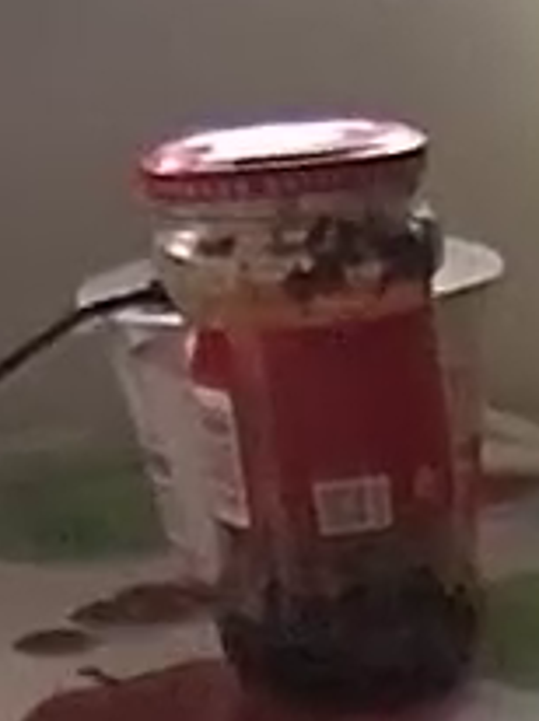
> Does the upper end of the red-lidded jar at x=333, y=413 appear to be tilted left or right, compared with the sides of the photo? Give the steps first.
Ends: upper x=275, y=119; lower x=383, y=710
Result: left
